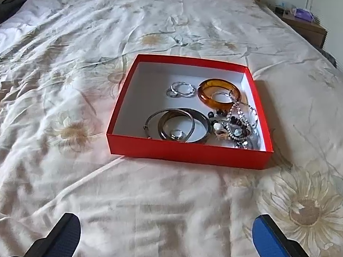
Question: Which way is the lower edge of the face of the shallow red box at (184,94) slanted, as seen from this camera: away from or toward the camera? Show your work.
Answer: Normal (right, down, forward): [0.03, -0.71, -0.71]
Result: Toward the camera

